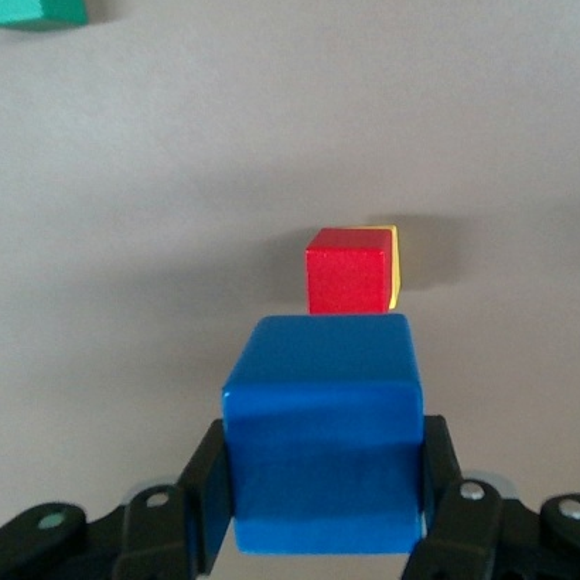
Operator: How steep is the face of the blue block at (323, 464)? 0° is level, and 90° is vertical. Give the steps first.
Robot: Normal (right, down, forward): (-0.16, 0.25, -0.95)
Up: (-0.26, 0.36, -0.90)
Result: 9°
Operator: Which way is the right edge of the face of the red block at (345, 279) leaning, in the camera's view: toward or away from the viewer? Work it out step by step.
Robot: Normal (right, down, forward): (-0.24, 0.36, -0.90)
Result: Toward
